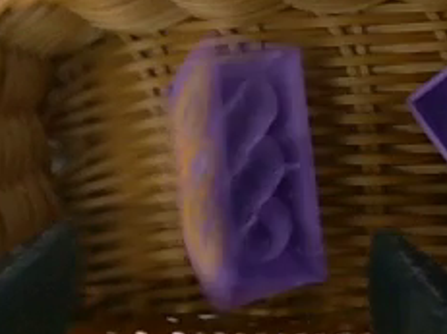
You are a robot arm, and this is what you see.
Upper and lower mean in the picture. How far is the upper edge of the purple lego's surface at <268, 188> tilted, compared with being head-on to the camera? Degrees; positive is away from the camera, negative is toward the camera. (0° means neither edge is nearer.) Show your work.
Normal (right, down, forward): [0.14, -0.15, -0.98]
Result: 7
